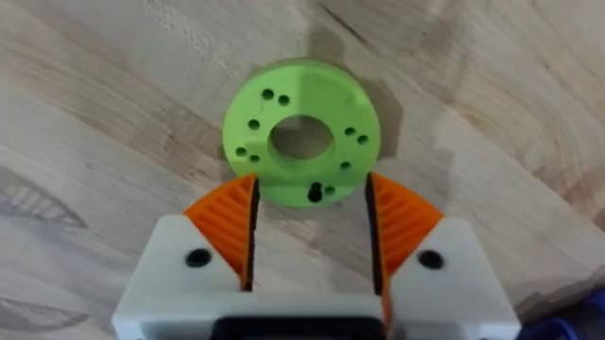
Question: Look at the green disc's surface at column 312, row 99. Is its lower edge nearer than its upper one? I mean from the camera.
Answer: no

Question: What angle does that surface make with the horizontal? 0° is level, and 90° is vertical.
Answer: 1 deg

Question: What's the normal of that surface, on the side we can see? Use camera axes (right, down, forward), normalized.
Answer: (-0.01, 0.52, -0.85)

